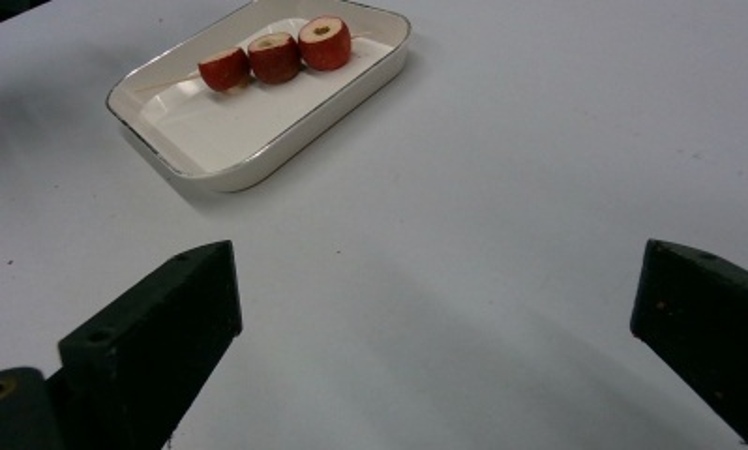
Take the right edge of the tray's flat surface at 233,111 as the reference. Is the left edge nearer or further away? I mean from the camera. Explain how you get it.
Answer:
Normal (right, down, forward): (-0.25, -0.60, -0.76)
Result: further away
